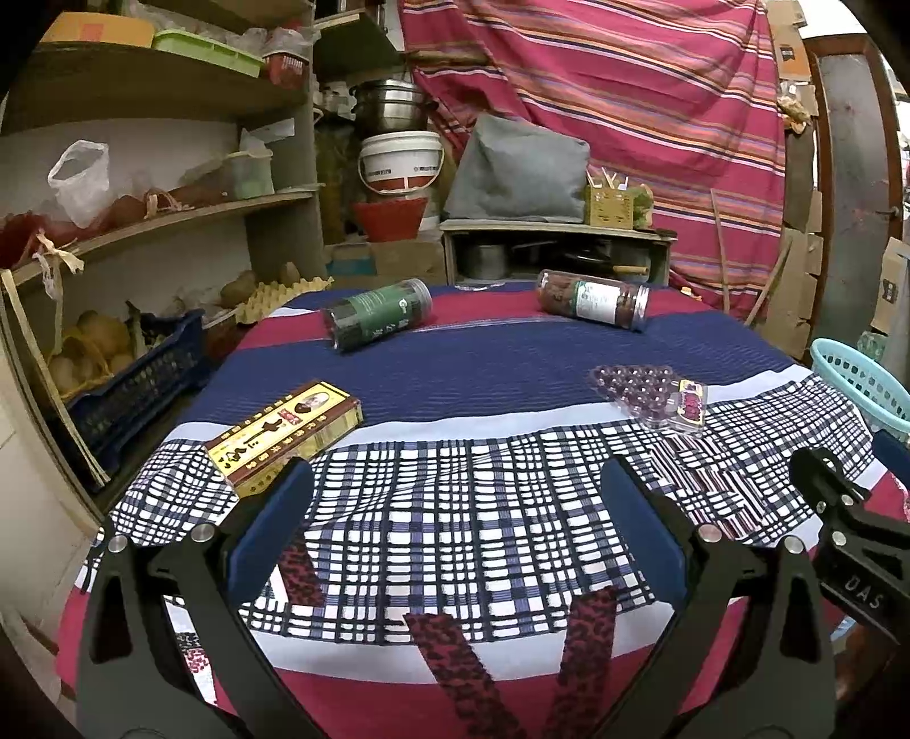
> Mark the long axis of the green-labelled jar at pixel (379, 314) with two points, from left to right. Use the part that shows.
(328, 335) and (430, 293)
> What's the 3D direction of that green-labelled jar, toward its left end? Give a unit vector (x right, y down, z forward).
(-0.72, 0.42, -0.56)
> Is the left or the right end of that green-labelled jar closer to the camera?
Left.
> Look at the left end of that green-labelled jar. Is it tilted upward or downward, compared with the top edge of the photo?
Down.
